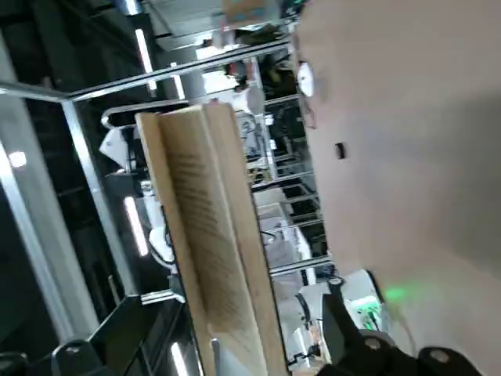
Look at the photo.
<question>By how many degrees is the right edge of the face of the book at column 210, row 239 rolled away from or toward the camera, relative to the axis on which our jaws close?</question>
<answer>45 degrees toward</answer>
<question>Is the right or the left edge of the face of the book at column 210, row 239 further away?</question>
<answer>Left</answer>
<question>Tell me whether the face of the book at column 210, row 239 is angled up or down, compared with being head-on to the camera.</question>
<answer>Down</answer>
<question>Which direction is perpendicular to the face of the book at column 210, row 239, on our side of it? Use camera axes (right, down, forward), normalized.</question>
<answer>(-0.71, 0.23, -0.66)</answer>
